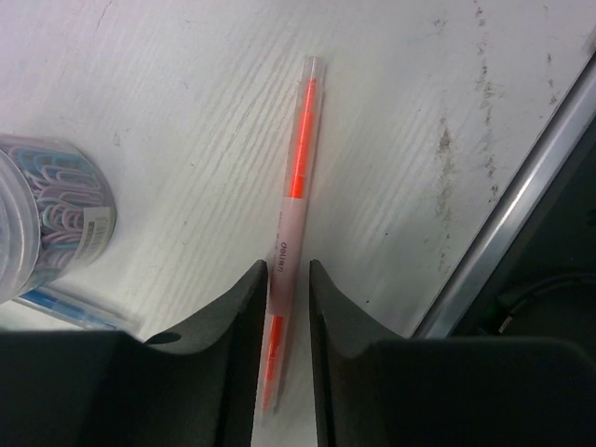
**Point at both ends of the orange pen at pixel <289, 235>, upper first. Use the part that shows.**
<315, 56> and <264, 419>

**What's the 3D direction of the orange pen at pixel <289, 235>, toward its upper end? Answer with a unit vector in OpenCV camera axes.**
[0.14, -0.98, -0.12]

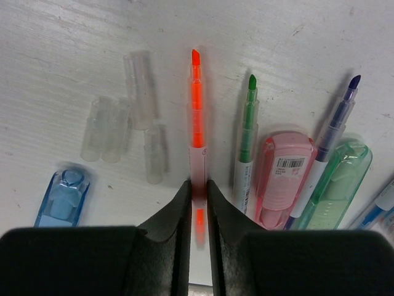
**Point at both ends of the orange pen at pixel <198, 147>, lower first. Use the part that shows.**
<200, 243> and <195, 49>

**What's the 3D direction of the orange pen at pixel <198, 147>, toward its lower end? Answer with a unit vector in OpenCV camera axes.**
[0.02, 0.82, 0.57]

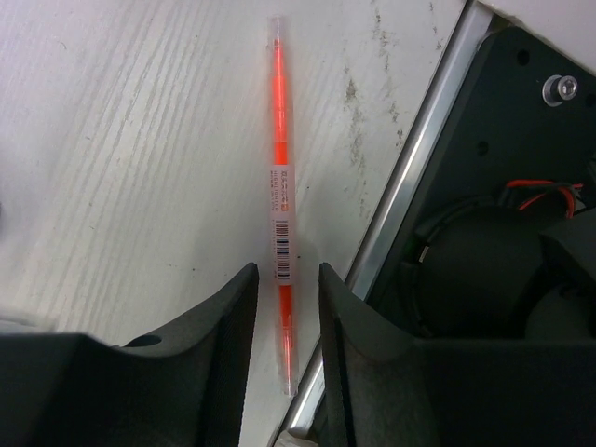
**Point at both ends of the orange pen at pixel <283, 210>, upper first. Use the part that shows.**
<277, 17> and <289, 395>

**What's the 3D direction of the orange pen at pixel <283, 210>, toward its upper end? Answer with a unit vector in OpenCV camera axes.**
[-0.02, -0.99, -0.17]

